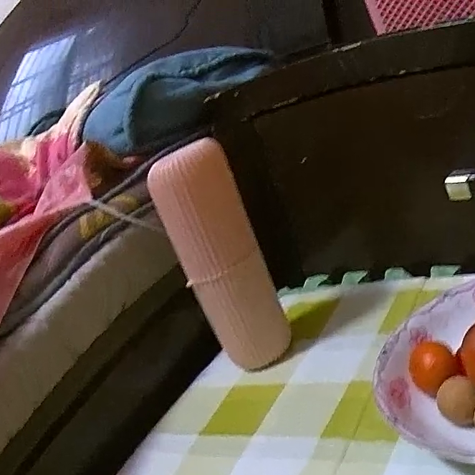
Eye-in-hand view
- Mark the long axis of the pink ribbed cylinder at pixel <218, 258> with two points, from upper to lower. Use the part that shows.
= <175, 151> and <268, 365>
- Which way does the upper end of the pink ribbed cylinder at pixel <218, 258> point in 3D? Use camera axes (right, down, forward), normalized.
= [-0.39, -0.88, -0.27]
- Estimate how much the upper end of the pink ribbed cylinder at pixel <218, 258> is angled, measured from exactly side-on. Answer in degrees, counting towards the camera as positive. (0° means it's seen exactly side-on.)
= 18
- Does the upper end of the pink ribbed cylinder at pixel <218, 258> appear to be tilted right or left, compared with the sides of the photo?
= left
